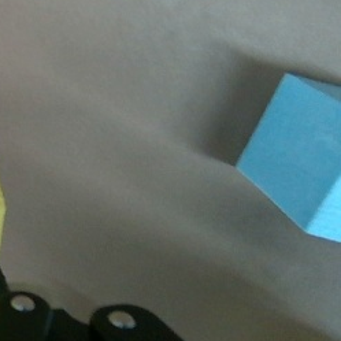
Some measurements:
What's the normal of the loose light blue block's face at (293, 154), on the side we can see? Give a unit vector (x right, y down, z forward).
x=-0.84, y=-0.23, z=-0.50
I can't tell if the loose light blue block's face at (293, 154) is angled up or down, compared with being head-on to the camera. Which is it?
up
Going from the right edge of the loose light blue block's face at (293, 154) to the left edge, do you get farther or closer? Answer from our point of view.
farther
